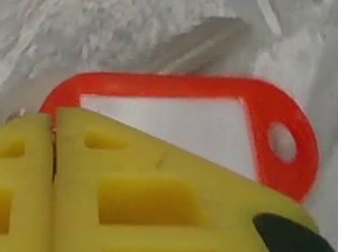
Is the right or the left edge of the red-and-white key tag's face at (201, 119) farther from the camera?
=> Right
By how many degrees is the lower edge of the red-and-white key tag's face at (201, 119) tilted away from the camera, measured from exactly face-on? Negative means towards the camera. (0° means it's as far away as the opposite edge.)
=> -12
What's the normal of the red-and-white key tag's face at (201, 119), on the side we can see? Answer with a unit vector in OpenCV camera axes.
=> x=0.21, y=-0.19, z=-0.96
